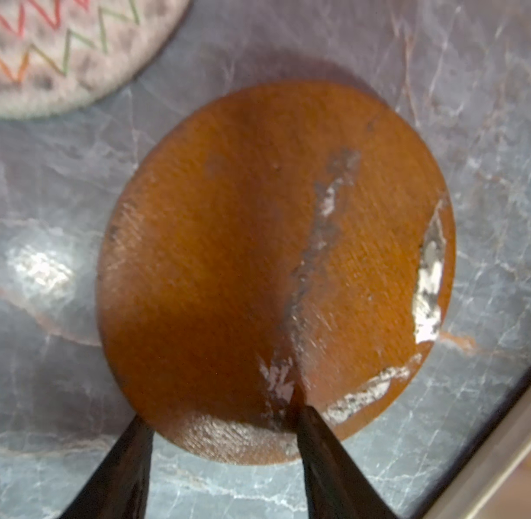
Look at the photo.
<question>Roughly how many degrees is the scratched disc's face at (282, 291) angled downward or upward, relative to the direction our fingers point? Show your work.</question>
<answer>Normal (right, down, forward): [0.31, 0.21, -0.93]
Fingers: [-0.12, -0.46, 0.88]
Result: up by 15 degrees</answer>
